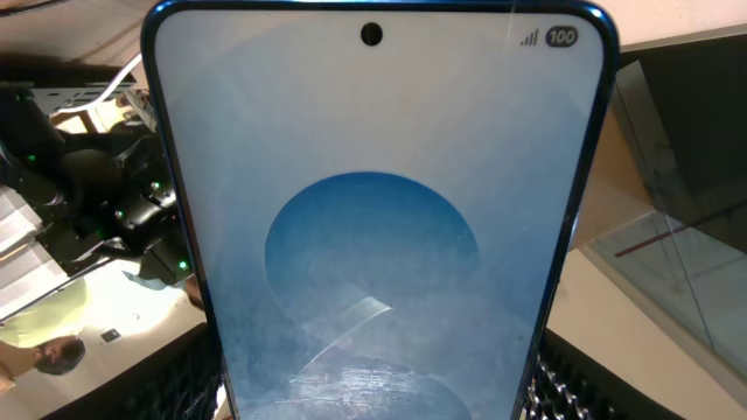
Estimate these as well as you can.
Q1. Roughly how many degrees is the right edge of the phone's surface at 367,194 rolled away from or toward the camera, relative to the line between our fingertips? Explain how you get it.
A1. Normal (right, down, forward): [-0.05, 0.39, -0.92]
Line between the fingertips: [1.00, 0.01, -0.01]
Result: 2 degrees toward

